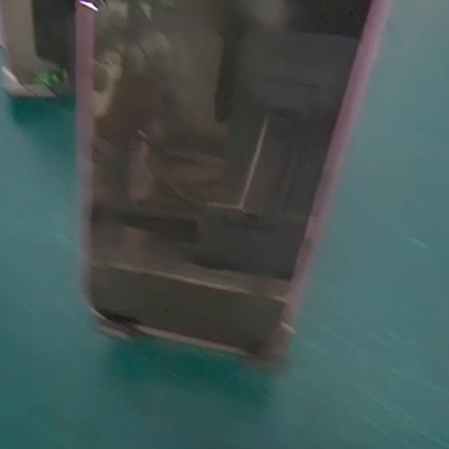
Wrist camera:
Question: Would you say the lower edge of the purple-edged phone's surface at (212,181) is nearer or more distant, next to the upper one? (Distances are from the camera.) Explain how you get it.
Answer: Normal (right, down, forward): [-0.06, 0.40, -0.91]
Result: More distant

